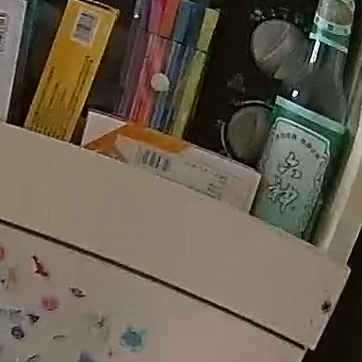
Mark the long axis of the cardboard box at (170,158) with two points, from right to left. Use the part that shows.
(256,194) and (83,126)
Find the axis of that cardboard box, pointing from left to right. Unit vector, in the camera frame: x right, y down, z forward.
x=0.93, y=0.33, z=0.17
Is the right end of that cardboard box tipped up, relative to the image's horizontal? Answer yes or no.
no
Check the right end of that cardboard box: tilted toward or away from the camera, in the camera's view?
away
